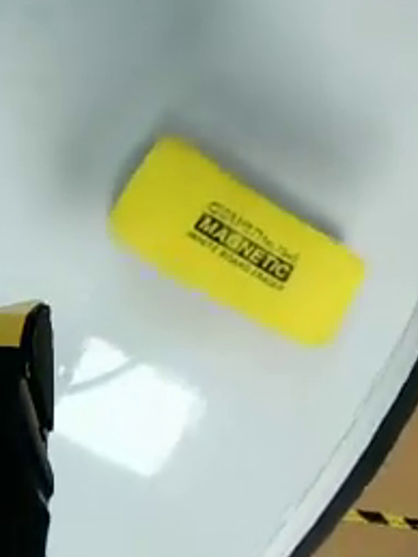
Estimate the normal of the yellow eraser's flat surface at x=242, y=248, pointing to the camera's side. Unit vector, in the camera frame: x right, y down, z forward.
[0.13, 0.14, -0.98]
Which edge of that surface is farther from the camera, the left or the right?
The right edge
